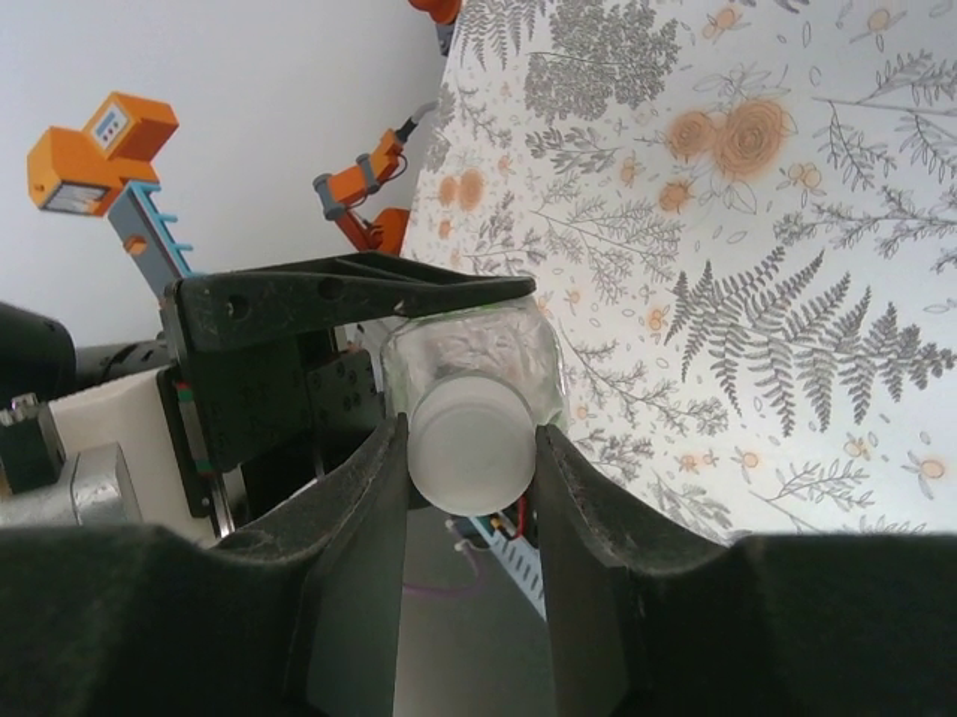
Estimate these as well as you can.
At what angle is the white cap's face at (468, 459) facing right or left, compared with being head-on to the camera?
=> 3° right
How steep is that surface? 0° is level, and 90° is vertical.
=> 59°
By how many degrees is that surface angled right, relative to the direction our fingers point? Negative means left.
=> 6
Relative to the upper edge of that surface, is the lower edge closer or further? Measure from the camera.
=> further
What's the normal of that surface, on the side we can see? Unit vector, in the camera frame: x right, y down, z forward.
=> [0.07, 0.22, -0.97]
